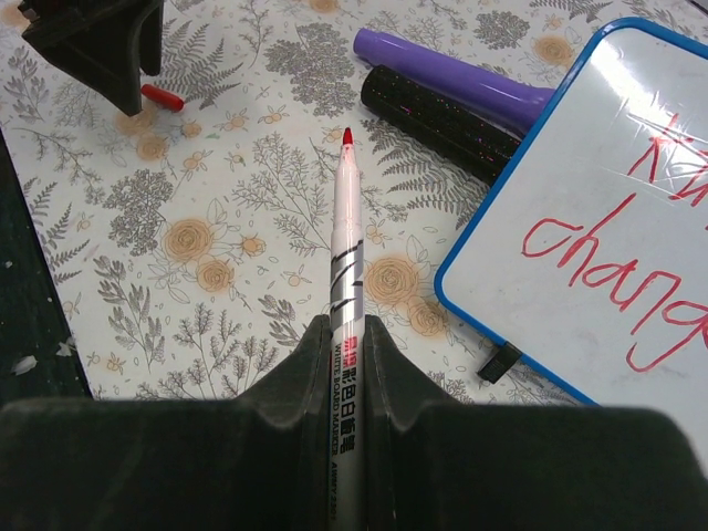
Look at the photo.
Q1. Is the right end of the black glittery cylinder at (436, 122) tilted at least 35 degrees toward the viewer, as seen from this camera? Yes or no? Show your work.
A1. Ends: right (506, 164); left (365, 81)
Axis, left to right (right, down, forward): [0.78, 0.57, -0.27]
Result: no

